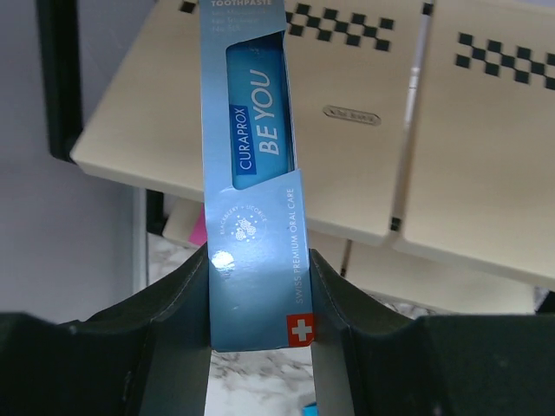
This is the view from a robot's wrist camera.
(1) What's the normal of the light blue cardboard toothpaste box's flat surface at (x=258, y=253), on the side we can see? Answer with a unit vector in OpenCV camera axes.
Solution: (0.00, -0.27, -0.96)
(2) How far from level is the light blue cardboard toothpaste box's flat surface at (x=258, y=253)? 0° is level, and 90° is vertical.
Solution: 6 degrees
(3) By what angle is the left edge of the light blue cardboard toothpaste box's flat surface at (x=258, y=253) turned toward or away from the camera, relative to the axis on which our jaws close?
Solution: 1 degree toward
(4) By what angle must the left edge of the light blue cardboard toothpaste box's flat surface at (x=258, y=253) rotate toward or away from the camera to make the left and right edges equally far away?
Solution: turn it 3 degrees toward the camera
